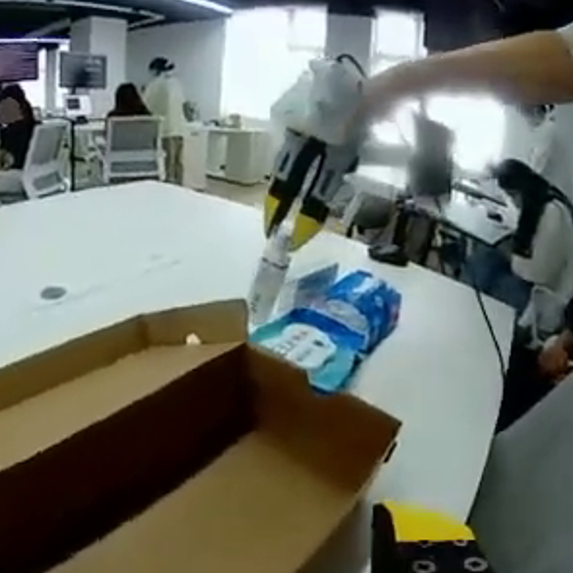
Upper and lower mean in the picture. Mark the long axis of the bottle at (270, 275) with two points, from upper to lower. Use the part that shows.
(285, 226) and (254, 324)

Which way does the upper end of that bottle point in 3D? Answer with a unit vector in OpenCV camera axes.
x=0.30, y=-0.88, z=-0.35

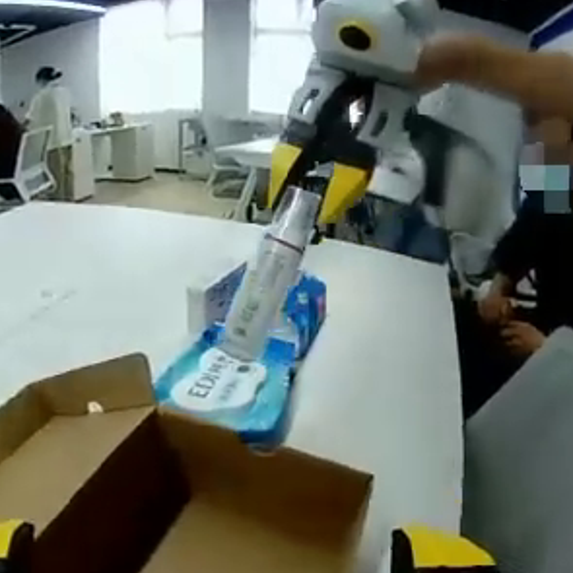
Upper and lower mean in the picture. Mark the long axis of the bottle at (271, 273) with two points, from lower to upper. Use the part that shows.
(235, 357) and (306, 190)

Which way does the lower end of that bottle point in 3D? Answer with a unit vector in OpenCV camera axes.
x=-0.39, y=0.92, z=-0.05

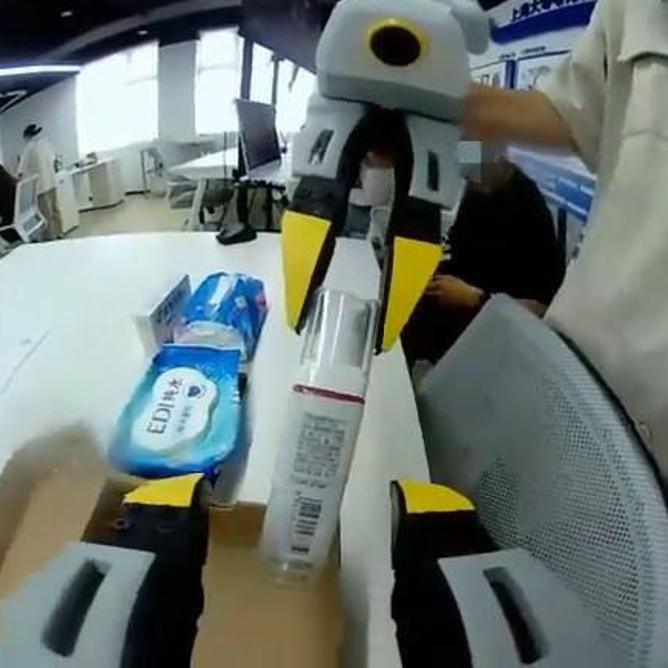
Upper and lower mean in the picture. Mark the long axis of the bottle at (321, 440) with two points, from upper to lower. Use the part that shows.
(351, 293) and (285, 584)

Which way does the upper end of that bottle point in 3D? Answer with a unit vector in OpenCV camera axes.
x=0.19, y=-0.97, z=0.15

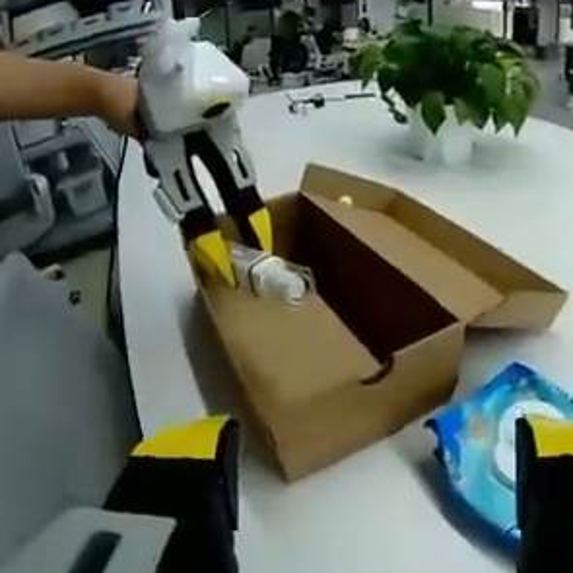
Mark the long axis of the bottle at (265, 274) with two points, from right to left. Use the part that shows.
(306, 296) and (225, 252)

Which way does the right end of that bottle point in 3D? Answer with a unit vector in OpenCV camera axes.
x=0.70, y=0.38, z=-0.60

